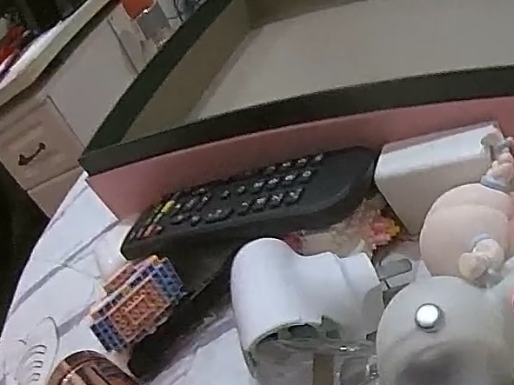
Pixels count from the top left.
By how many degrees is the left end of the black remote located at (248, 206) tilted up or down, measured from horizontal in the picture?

down by 13 degrees

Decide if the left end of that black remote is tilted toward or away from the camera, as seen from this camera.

away

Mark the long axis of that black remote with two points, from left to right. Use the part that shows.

(118, 239) and (381, 179)

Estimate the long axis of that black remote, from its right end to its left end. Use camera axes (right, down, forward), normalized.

(-0.77, 0.16, 0.62)

